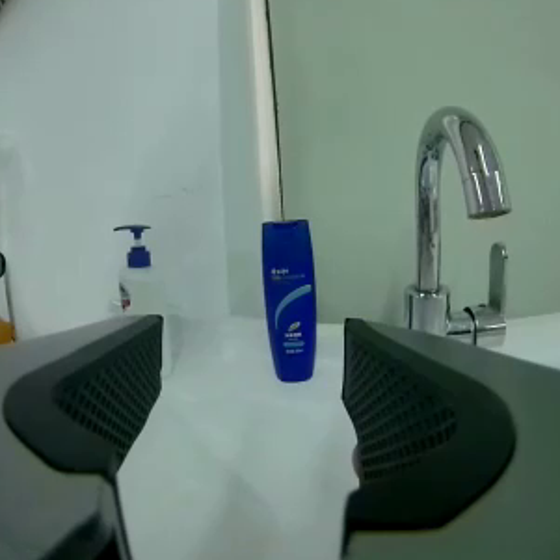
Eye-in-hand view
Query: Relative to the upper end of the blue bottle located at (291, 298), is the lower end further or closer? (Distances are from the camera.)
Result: further
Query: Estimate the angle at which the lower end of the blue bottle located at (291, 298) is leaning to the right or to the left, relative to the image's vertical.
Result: 3 degrees right
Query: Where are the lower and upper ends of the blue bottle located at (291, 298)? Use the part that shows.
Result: (295, 381) and (286, 221)
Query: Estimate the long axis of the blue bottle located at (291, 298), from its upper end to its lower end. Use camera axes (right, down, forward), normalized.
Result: x=0.06, y=0.97, z=0.24
